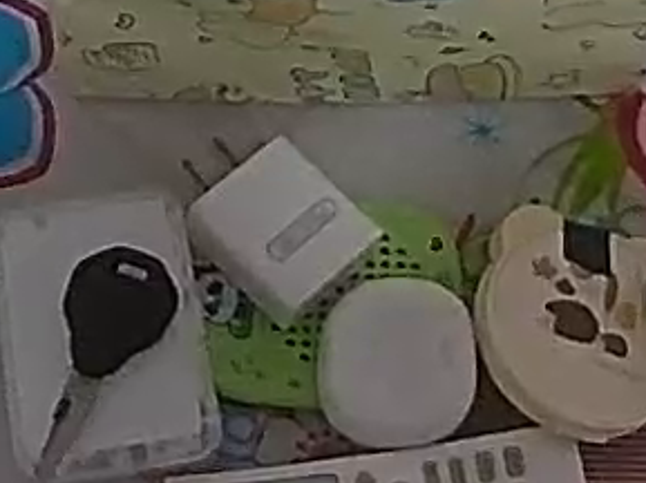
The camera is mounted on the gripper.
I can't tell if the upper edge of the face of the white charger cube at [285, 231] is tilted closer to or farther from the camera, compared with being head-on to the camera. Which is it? farther from the camera
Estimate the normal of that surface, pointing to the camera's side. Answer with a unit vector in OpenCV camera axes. (0.14, -0.35, -0.93)
